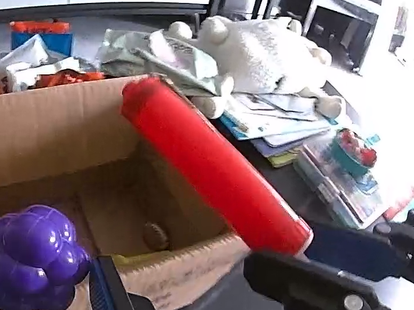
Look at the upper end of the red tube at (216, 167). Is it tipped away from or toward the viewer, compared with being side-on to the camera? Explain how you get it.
Ends: upper (127, 84); lower (296, 258)
Axis, lower to upper (right, down, forward): [-0.71, -0.68, 0.17]
Result: Away from the viewer.

